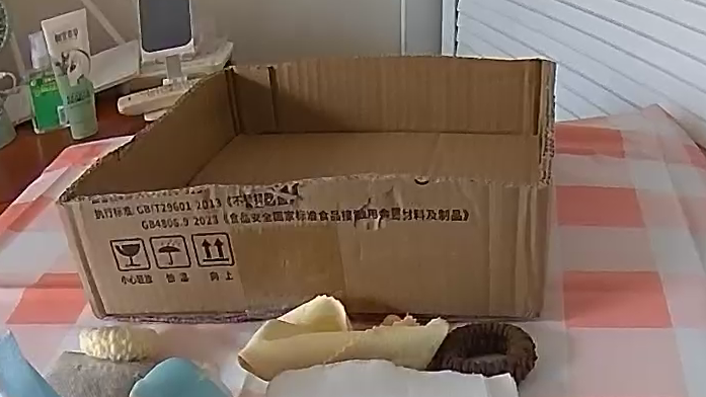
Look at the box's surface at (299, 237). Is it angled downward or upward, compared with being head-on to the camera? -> down
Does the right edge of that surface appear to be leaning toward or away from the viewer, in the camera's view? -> toward
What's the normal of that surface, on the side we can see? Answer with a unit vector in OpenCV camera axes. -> (-0.19, 0.44, -0.88)
